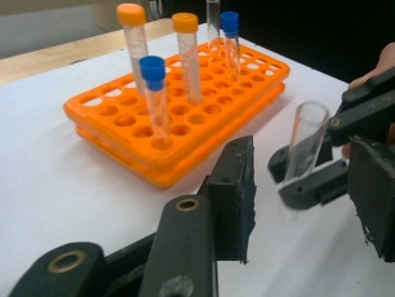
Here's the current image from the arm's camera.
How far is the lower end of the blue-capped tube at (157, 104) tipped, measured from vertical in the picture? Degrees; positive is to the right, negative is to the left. 8
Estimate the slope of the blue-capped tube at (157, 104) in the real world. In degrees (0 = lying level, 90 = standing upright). 85 degrees.
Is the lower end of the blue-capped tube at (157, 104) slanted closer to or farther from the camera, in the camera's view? Farther.
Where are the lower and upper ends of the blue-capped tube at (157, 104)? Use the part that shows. (163, 149) and (150, 56)
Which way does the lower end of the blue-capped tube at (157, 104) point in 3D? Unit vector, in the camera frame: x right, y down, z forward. x=0.00, y=0.66, z=0.75
